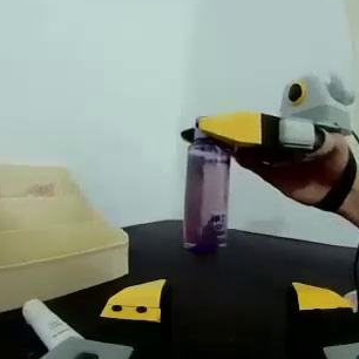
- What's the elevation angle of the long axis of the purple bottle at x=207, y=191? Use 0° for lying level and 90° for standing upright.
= 85 degrees
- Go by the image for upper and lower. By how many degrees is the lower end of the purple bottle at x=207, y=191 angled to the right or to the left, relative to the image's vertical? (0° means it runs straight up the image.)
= 3 degrees left
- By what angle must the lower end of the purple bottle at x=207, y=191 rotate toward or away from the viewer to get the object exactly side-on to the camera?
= 0 degrees
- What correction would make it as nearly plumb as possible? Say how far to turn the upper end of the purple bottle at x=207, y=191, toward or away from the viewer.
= Turn it 5 degrees toward the viewer
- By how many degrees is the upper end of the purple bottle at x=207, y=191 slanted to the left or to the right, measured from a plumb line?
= 1 degree left
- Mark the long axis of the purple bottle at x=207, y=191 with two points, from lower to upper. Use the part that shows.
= x=204, y=252 and x=210, y=130
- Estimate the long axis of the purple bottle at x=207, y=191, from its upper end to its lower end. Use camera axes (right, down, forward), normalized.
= [-0.06, 1.00, -0.04]
